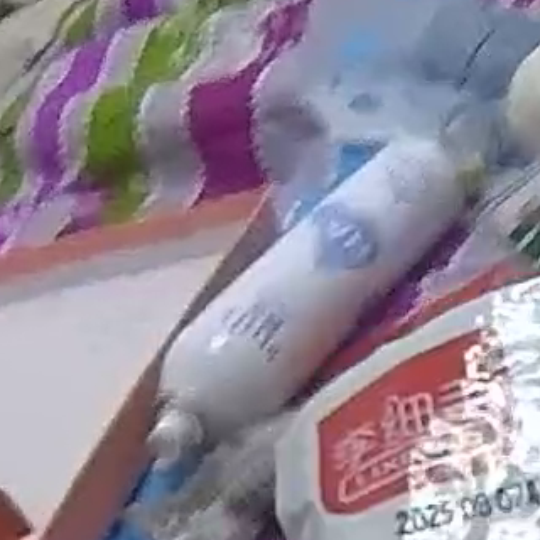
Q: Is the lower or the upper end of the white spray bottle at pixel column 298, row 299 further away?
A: upper
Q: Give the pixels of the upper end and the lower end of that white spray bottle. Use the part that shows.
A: column 450, row 148 and column 155, row 457
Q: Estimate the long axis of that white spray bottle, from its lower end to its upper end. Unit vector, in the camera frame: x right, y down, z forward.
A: x=0.56, y=-0.54, z=0.63
